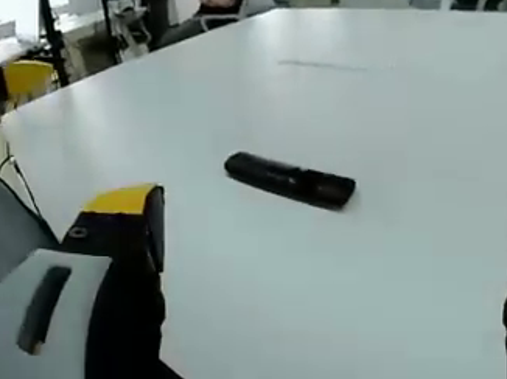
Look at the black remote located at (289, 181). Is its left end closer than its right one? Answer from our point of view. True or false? False
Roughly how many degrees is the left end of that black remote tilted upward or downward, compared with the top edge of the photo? 16 degrees up
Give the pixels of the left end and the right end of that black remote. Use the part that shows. (226, 161) and (353, 196)
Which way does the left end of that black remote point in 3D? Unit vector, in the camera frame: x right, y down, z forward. (-0.78, -0.27, 0.56)
